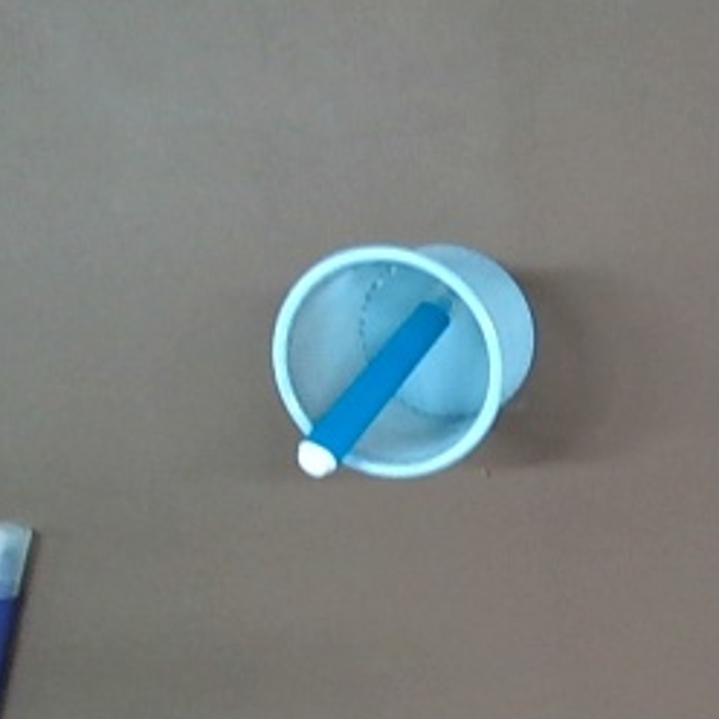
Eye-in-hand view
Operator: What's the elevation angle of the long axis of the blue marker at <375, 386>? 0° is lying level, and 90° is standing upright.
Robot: 52°
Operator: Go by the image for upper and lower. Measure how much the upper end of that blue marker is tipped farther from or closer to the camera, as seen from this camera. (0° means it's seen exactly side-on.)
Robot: farther from the camera by 35°
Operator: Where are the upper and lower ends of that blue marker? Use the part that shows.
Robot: <444, 305> and <304, 469>
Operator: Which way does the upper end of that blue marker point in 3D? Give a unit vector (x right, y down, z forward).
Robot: [0.53, -0.62, 0.57]
